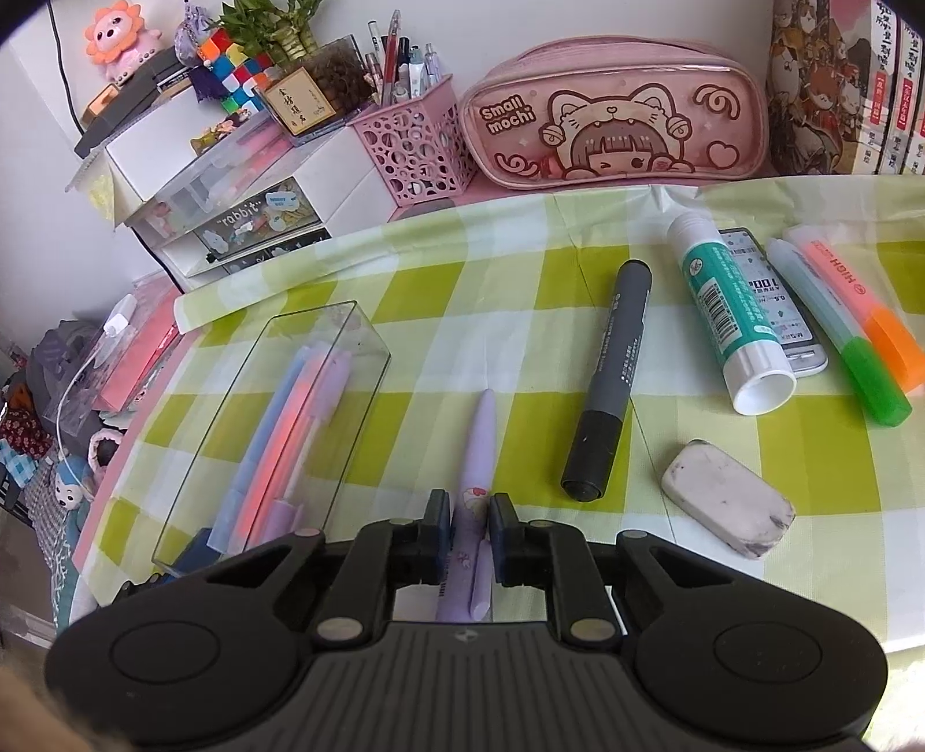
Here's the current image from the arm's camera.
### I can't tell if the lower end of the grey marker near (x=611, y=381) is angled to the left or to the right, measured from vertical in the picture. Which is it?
left

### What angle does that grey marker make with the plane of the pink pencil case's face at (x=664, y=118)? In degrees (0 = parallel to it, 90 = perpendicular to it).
77°

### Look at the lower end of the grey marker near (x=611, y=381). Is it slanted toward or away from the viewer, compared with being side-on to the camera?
toward

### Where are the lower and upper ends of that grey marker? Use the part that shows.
(x=580, y=501) and (x=635, y=260)

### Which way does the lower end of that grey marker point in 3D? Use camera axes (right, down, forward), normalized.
x=-0.37, y=0.80, z=-0.48

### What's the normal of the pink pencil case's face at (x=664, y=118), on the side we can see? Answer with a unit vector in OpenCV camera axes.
x=-0.20, y=0.76, z=-0.62

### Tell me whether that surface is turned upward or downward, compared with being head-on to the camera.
down

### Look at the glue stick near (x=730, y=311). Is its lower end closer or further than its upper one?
closer

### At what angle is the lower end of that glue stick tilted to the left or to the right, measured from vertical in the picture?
right by 24°

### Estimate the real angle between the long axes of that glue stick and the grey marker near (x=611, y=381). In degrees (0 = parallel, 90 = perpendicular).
18°

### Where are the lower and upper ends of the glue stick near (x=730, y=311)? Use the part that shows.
(x=769, y=412) and (x=681, y=215)

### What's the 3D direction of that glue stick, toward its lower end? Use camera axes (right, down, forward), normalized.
x=-0.08, y=0.79, z=-0.61

